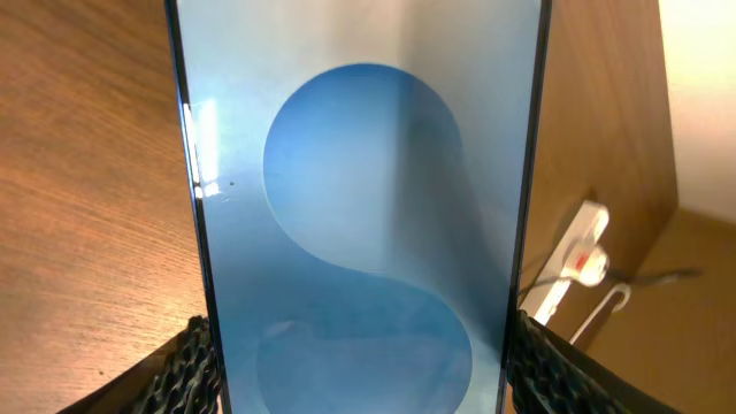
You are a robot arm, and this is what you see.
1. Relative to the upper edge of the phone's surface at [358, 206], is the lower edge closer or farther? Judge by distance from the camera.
Farther.
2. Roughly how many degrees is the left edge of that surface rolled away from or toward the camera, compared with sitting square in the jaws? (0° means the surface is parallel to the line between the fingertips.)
Toward the camera by 6 degrees.
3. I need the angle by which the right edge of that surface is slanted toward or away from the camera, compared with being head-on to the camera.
Away from the camera by 4 degrees.
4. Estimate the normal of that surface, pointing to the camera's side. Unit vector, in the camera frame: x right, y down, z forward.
(0.10, 0.28, -0.96)
